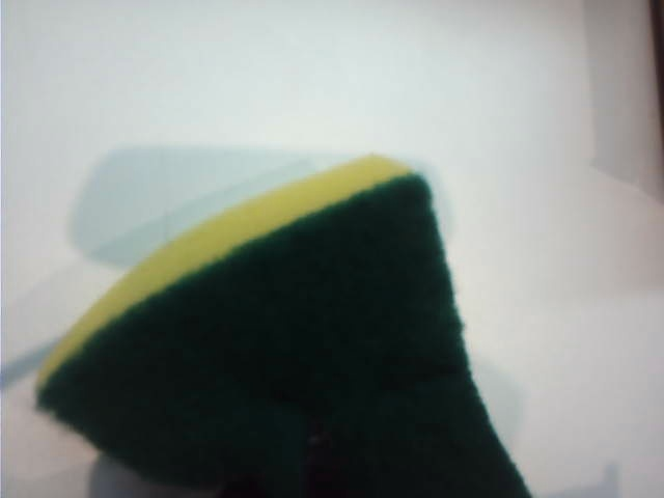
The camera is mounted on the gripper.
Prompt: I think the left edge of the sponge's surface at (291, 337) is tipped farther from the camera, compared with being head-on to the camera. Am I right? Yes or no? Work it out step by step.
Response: Normal (right, down, forward): x=0.31, y=0.06, z=-0.95
Result: No.

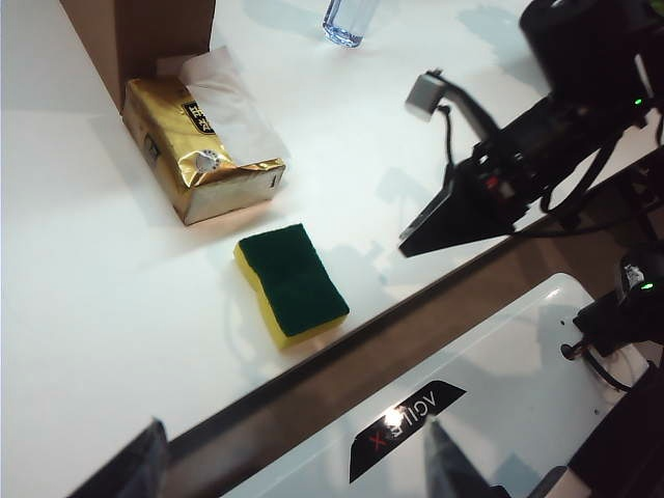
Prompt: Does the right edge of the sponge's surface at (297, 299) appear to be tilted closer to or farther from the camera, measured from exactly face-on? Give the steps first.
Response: Normal (right, down, forward): x=0.35, y=-0.57, z=-0.75
Result: Farther.

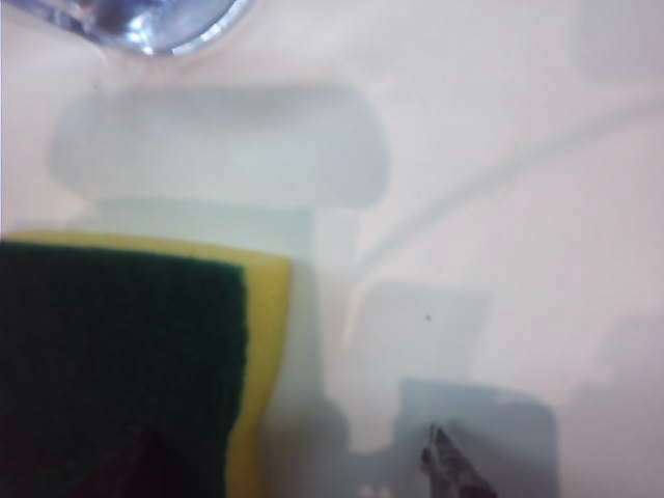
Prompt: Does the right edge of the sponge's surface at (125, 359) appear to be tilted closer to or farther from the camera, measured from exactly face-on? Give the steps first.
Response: Normal (right, down, forward): x=-0.23, y=0.12, z=-0.96
Result: Closer.

